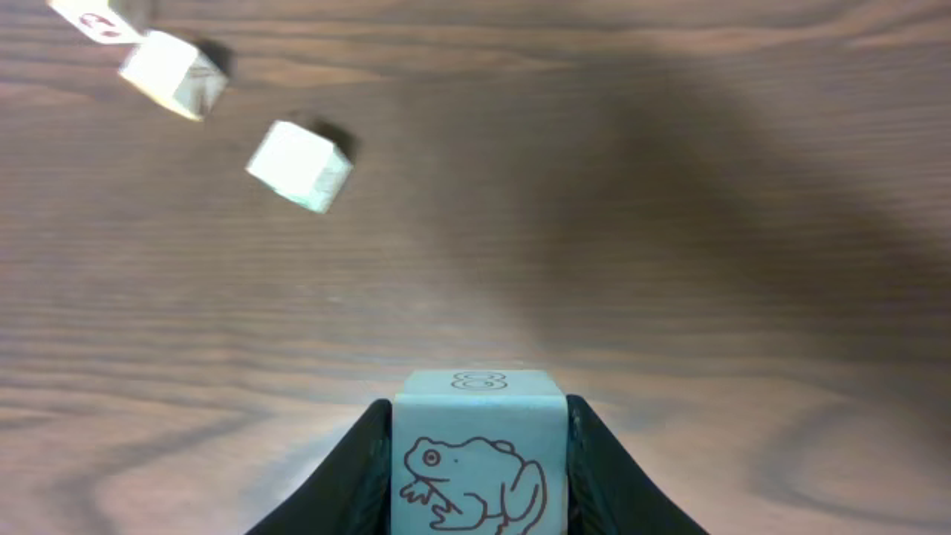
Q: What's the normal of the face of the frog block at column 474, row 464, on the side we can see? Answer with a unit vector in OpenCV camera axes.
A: [0.03, -0.03, -1.00]
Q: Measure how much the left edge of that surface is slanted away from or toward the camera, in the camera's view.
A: 2° toward
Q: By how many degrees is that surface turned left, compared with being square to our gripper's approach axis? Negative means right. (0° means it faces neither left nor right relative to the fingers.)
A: -2
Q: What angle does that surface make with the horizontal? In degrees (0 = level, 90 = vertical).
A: 12°
